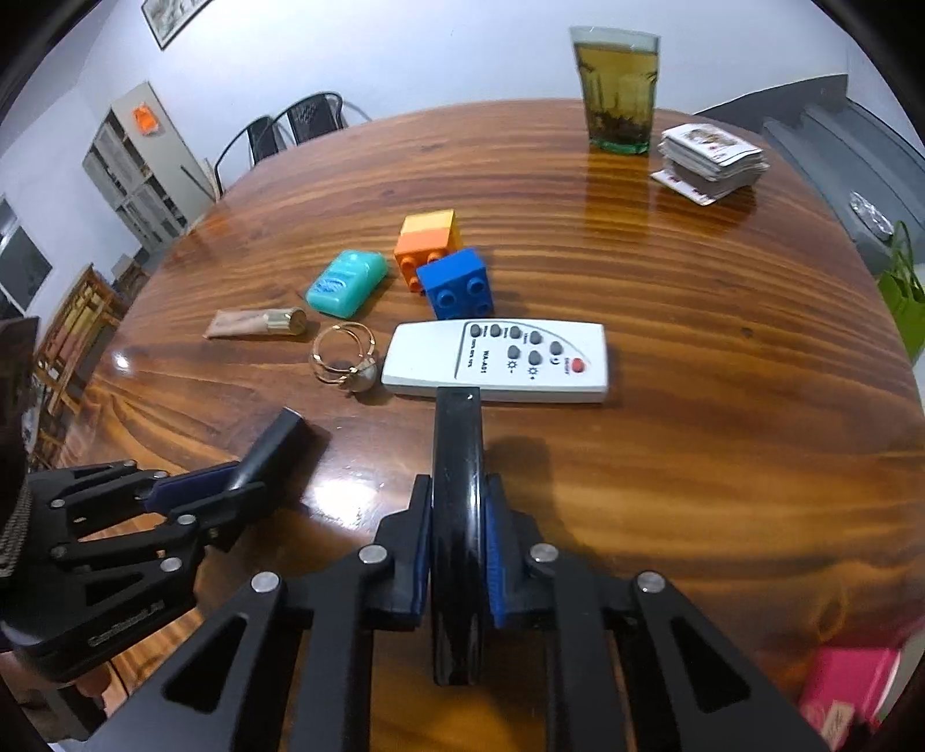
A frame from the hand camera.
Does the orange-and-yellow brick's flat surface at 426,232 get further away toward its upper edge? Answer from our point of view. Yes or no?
Yes
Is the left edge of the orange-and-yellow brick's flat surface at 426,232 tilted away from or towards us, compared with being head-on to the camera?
Away
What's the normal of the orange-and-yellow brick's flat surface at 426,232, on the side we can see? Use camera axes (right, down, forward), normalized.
[-0.22, -0.51, -0.83]
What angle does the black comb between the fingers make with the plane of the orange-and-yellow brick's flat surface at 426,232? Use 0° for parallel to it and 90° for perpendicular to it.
5°
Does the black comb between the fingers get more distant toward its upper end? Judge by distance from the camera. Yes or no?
Yes
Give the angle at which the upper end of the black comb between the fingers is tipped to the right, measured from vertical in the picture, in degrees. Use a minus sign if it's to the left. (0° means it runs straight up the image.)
1
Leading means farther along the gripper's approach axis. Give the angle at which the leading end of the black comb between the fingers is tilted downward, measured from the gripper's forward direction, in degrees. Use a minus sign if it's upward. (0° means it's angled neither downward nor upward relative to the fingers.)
-42
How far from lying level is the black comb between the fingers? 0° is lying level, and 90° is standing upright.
4°
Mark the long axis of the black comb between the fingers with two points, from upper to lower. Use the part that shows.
461,387 and 455,685
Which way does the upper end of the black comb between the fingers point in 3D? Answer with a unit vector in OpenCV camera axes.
[0.01, -0.81, 0.59]
